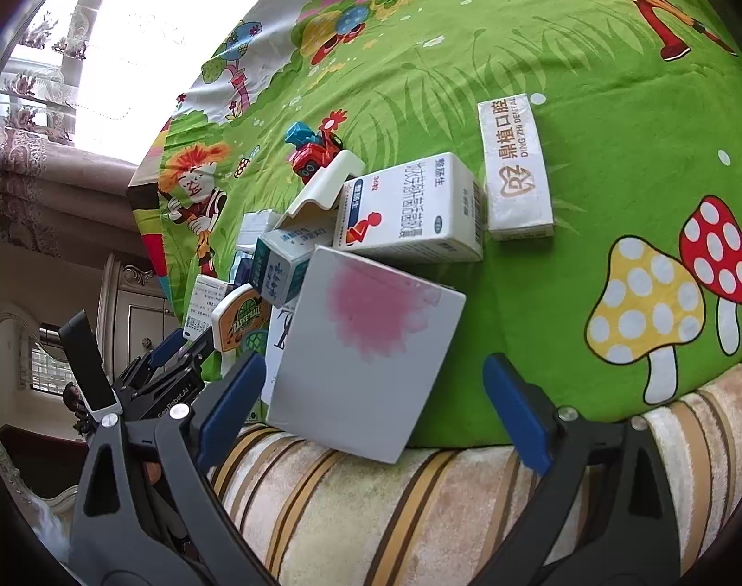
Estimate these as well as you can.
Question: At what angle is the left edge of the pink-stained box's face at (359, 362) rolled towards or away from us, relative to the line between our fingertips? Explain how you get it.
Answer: Normal (right, down, forward): [-0.06, 0.07, -1.00]
Line between the fingertips: [1.00, 0.00, -0.01]
Result: away by 2 degrees

